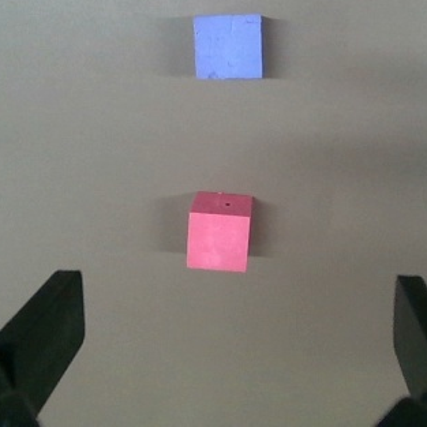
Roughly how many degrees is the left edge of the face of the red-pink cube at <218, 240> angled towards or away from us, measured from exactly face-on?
6° away
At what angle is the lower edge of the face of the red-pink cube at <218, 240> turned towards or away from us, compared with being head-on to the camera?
24° away
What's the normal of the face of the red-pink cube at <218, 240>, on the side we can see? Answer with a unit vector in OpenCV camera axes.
x=-0.11, y=0.35, z=-0.93
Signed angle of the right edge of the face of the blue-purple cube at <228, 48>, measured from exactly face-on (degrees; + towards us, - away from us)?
3
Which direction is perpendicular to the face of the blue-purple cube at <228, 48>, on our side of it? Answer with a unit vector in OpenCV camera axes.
x=-0.08, y=0.38, z=-0.92
